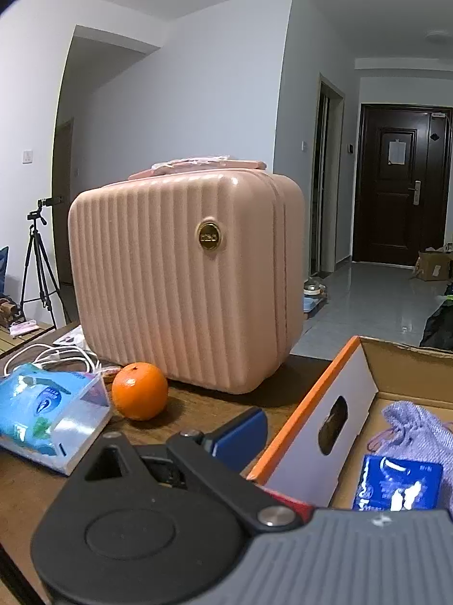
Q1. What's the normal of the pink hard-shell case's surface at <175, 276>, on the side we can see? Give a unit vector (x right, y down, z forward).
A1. (-0.52, 0.29, -0.81)

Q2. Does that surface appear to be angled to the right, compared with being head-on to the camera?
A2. nope

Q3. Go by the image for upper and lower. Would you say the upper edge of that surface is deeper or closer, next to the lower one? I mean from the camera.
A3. closer

